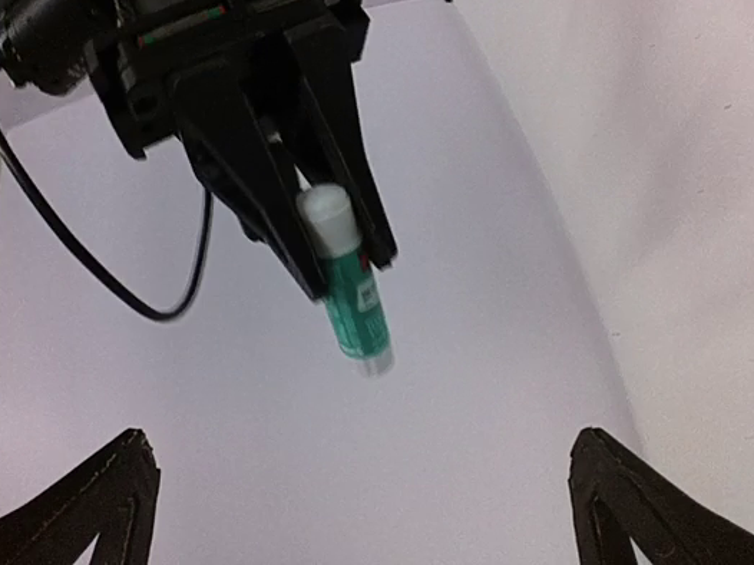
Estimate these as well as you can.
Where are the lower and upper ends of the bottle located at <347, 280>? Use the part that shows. <374, 376> and <321, 184>
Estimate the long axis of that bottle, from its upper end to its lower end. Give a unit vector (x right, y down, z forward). (0.23, 0.90, 0.38)
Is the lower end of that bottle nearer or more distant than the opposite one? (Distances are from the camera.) More distant
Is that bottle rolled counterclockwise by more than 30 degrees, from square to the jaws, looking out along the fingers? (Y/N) N
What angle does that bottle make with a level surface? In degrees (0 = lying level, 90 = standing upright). 1 degree
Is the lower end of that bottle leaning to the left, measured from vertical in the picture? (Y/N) N
